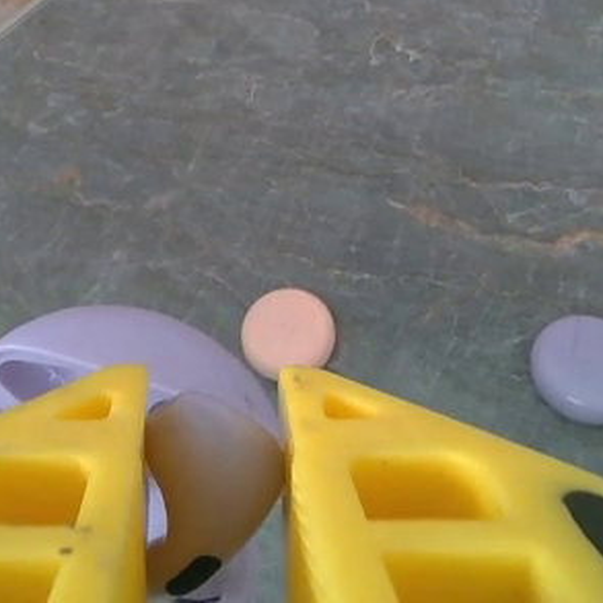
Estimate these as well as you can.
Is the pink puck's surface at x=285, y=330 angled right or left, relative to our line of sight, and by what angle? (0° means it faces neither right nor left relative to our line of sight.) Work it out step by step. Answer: Normal (right, down, forward): [-0.18, -0.45, -0.87]
Result: 13° left
